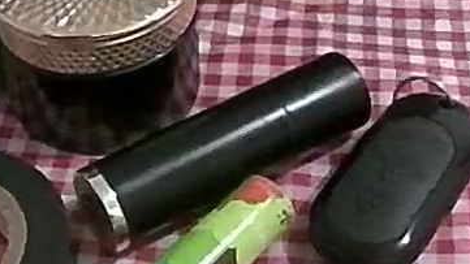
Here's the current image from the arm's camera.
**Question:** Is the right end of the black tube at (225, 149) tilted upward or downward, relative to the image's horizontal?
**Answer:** upward

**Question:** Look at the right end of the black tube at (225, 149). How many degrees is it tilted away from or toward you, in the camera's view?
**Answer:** away from me by 21°

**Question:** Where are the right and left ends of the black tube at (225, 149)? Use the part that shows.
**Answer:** (361, 74) and (88, 223)

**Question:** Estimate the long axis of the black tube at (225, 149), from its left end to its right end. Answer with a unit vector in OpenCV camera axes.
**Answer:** (0.82, -0.44, 0.37)

